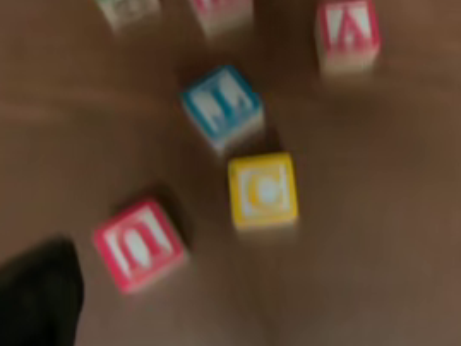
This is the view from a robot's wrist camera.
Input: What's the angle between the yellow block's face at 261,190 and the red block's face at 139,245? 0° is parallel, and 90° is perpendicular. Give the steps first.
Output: Normal (right, down, forward): [-0.06, -0.15, -0.99]
Other normal: [-0.04, -0.17, -0.98]
Result: 1°
